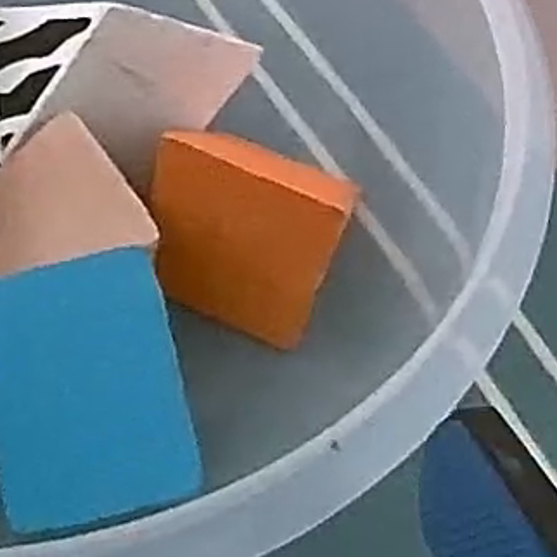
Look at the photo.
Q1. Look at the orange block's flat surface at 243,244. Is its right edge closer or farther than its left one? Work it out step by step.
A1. Normal (right, down, forward): x=-0.35, y=0.71, z=-0.62
Result: closer

